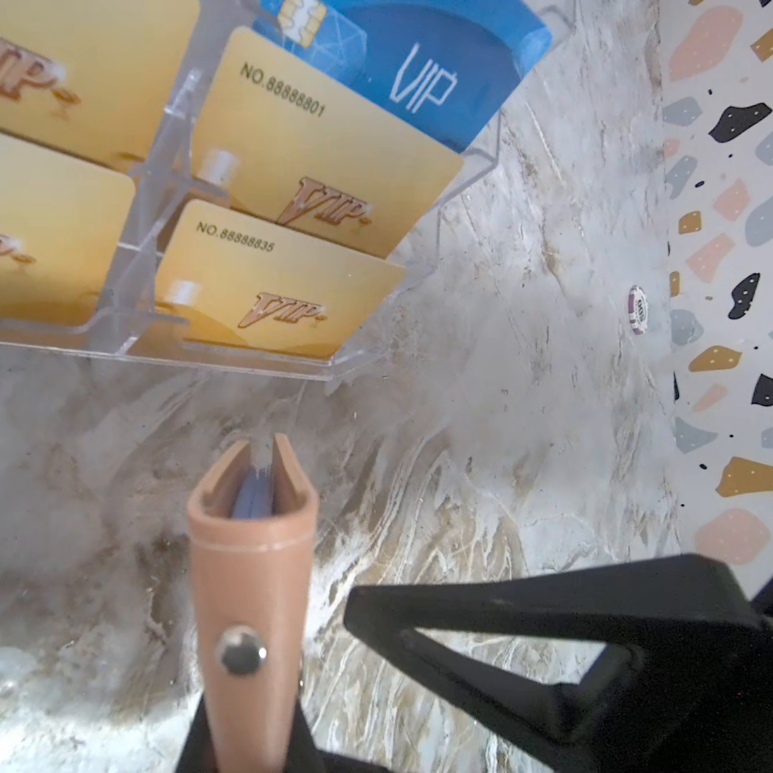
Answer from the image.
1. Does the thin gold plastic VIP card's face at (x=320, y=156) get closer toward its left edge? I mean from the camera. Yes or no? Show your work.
Normal (right, down, forward): [0.41, 0.81, -0.42]
Result: yes
